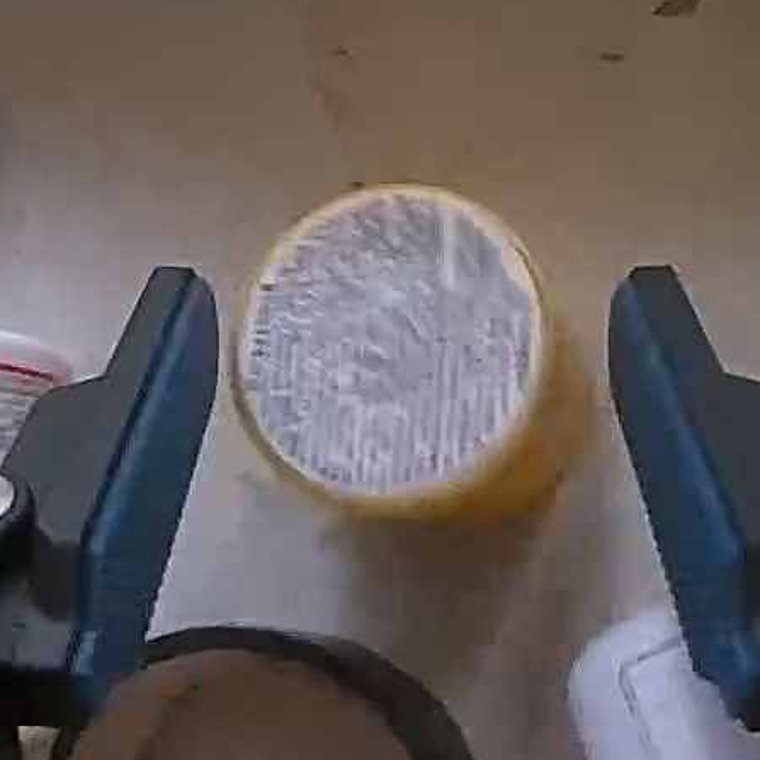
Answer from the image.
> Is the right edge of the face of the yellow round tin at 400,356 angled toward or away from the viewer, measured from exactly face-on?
Toward
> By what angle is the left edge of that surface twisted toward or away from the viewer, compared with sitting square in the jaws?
Away by 18°
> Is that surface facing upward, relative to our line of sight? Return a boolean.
True
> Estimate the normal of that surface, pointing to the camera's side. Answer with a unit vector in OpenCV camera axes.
[-0.33, -0.17, -0.93]
